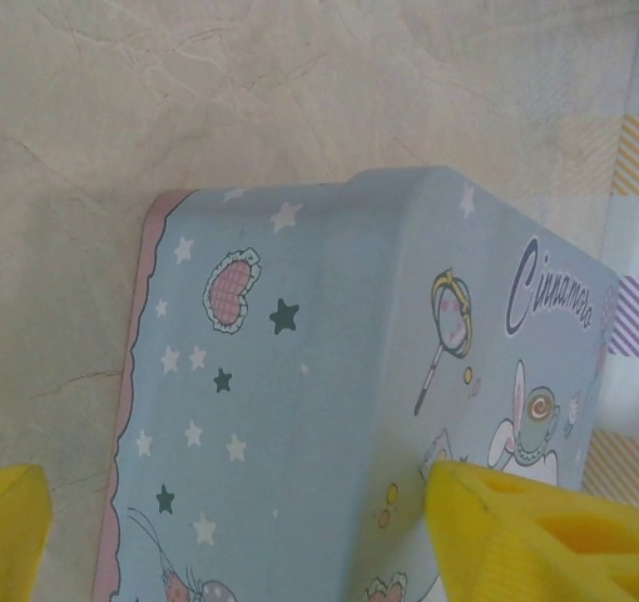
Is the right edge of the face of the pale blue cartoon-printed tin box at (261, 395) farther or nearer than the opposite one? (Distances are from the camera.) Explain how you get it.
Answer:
Normal (right, down, forward): x=-0.59, y=-0.07, z=-0.81
Result: Nearer.
